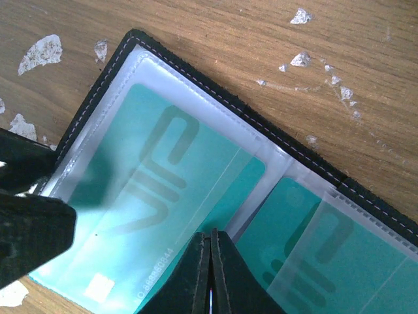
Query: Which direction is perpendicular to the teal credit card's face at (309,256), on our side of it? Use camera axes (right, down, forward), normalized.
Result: [-0.27, -0.04, -0.96]
